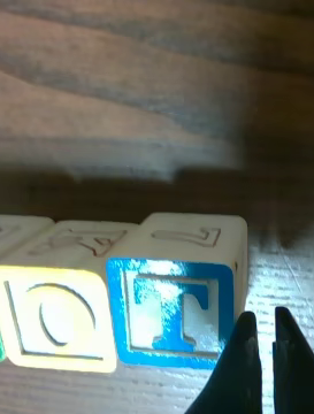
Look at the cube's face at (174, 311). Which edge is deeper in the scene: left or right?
The left edge.

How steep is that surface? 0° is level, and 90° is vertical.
3 deg.

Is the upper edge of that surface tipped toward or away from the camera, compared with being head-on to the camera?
Toward the camera.

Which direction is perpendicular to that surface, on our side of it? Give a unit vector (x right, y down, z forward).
(-0.30, 0.27, -0.91)

